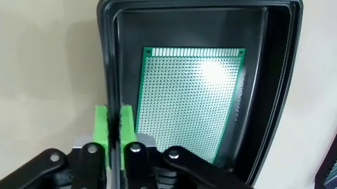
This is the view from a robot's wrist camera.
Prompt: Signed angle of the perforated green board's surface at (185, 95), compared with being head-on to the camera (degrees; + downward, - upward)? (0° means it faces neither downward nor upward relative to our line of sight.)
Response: 31

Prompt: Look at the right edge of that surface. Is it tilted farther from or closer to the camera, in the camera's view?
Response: Farther.

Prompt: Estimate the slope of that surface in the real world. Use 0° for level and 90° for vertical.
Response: 1°.

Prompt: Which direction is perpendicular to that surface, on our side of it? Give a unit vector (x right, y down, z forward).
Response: (0.32, 0.47, -0.82)

